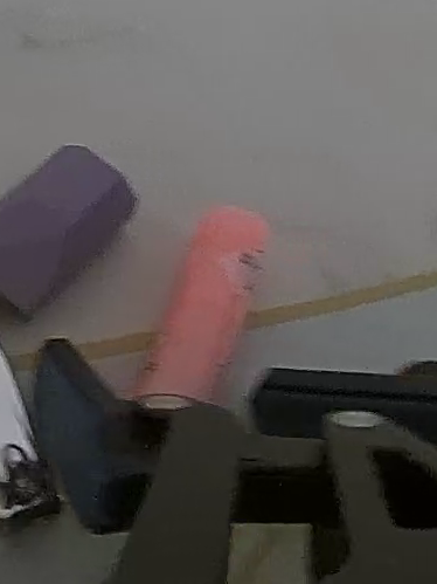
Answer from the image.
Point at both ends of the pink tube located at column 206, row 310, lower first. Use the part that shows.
column 170, row 413 and column 239, row 207
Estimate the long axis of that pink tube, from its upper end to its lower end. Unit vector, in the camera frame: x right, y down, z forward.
[-0.27, 0.83, -0.49]
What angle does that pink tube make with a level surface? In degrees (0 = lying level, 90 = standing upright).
5°
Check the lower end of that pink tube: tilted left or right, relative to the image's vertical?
left
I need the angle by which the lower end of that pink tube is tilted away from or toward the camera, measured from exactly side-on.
toward by 29°
